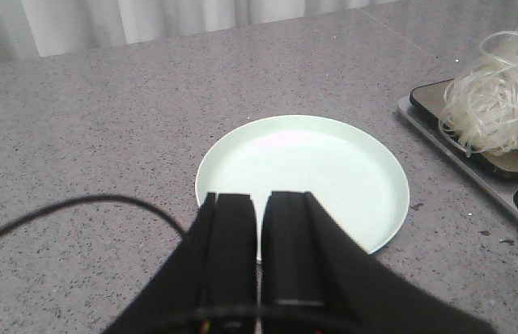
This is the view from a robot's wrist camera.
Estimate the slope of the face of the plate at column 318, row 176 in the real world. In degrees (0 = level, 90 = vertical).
1 degree
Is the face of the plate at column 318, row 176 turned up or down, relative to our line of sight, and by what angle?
Up by 45 degrees
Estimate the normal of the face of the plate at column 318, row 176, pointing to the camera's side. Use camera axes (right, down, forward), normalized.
(-0.04, -0.72, -0.69)
